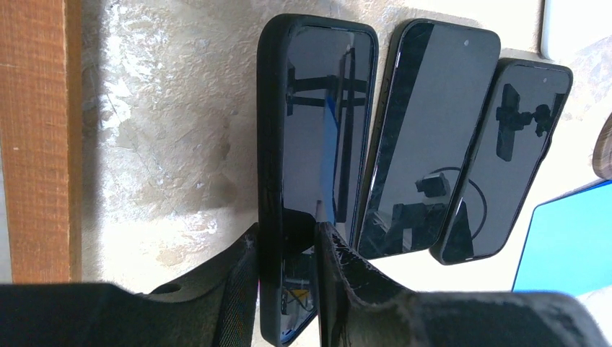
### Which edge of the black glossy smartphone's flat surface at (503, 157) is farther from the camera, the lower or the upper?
lower

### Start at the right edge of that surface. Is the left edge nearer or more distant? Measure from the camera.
nearer

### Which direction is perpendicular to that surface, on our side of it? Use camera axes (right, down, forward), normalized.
(0.35, 0.38, -0.85)

